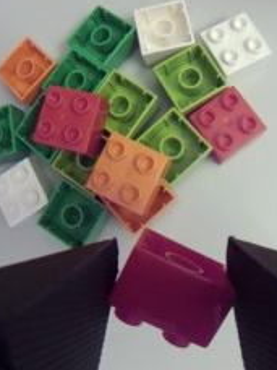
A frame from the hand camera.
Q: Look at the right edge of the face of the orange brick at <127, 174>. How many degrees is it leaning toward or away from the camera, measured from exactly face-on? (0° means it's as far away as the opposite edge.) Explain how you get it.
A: Normal (right, down, forward): x=-0.13, y=-0.04, z=-0.99
Result: 9° toward
